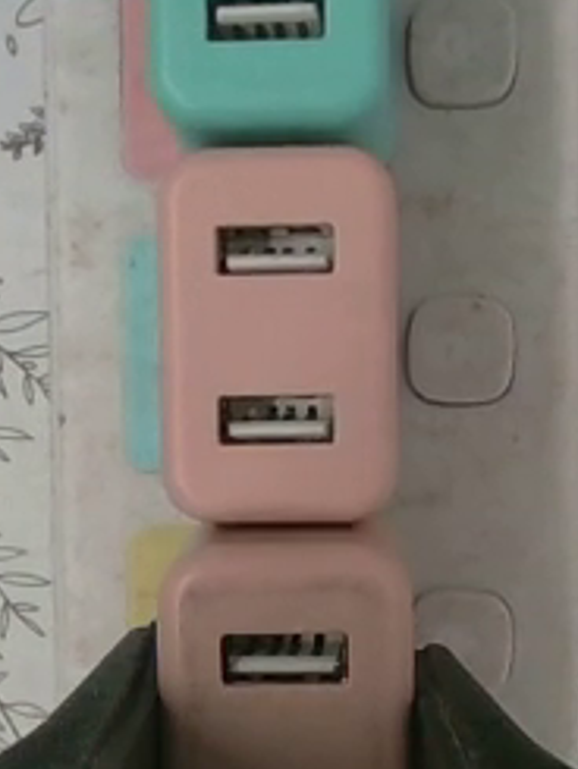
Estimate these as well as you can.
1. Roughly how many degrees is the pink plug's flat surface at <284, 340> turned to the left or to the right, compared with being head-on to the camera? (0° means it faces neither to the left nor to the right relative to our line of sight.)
To the left by 3 degrees
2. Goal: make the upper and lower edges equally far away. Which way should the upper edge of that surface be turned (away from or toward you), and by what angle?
Turn it toward me by 6 degrees
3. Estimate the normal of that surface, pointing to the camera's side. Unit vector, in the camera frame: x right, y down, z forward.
[-0.05, -0.06, -1.00]
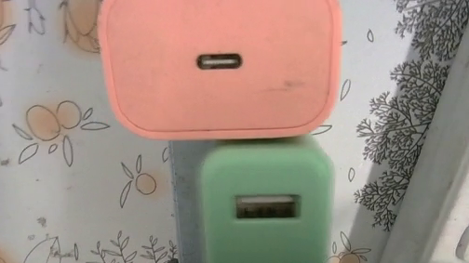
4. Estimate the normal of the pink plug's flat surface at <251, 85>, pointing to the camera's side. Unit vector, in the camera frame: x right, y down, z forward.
[-0.03, 0.12, -0.99]
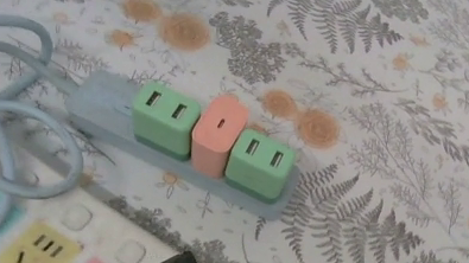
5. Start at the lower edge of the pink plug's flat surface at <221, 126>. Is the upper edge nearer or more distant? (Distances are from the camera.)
More distant
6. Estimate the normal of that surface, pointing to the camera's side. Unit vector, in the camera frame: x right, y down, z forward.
[0.11, -0.51, -0.85]
